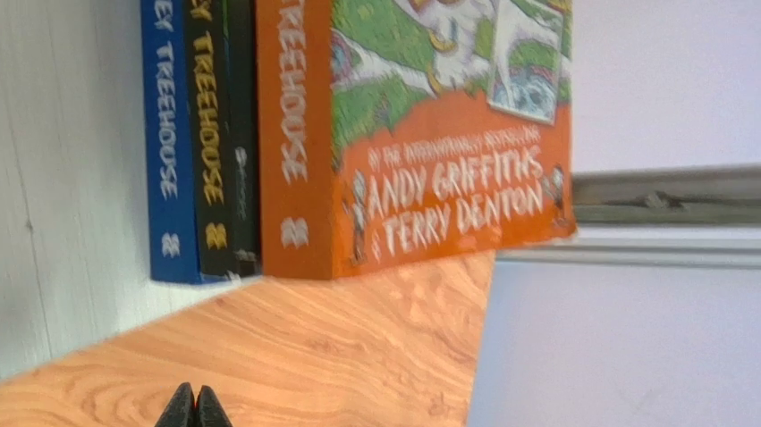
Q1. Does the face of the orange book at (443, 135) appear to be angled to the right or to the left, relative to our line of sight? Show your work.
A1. Normal (right, down, forward): x=0.69, y=-0.07, z=-0.72
Result: Right.

